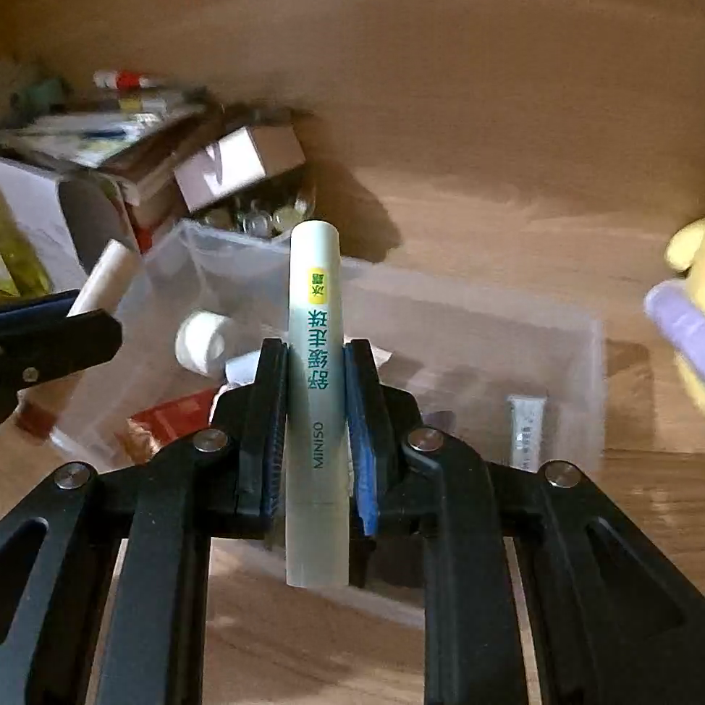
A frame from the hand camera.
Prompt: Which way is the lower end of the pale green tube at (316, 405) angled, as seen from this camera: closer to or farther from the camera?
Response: Closer

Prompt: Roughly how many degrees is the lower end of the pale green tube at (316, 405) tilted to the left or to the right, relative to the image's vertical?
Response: Right by 1°

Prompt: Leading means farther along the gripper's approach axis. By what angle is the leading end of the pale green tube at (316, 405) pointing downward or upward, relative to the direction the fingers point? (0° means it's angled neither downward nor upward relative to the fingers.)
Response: Up by 44°

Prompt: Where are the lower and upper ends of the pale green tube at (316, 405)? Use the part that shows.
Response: (320, 587) and (311, 221)

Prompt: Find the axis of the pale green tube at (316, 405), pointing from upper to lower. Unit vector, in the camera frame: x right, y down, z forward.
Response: x=0.06, y=0.95, z=-0.30

